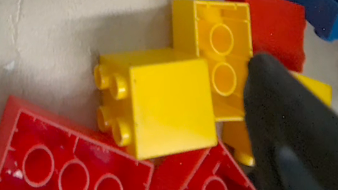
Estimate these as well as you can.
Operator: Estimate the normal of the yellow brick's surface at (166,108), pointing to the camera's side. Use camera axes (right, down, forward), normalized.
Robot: x=0.52, y=0.20, z=-0.83
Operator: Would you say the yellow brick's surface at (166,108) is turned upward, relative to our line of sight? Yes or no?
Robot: No
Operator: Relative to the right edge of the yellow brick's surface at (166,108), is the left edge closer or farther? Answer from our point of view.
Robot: Closer
